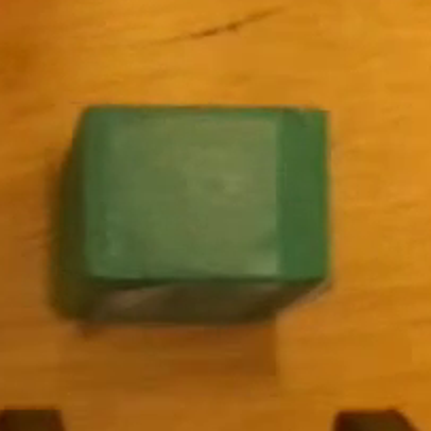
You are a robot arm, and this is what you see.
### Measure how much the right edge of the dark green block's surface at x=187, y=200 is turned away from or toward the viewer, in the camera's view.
11 degrees away

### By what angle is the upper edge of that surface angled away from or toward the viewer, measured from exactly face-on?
7 degrees away

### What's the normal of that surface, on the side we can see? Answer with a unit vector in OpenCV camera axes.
x=0.21, y=-0.12, z=-0.97

